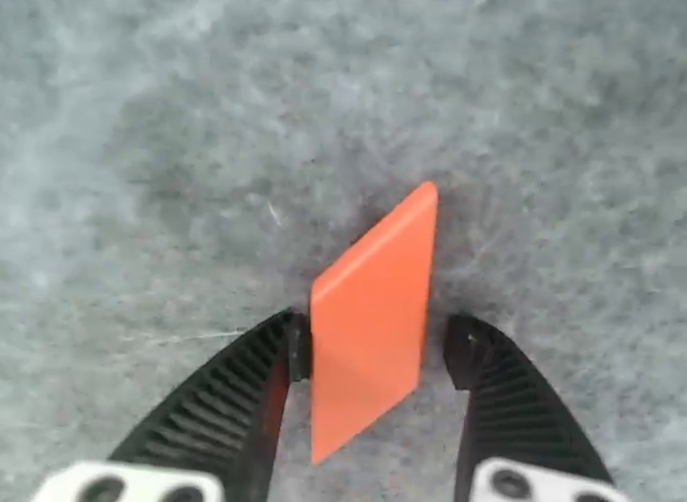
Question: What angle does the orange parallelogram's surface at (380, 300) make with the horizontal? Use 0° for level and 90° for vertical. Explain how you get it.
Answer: Normal (right, down, forward): x=0.02, y=0.39, z=-0.92
Up: x=0.02, y=0.42, z=-0.91
Result: 2 degrees

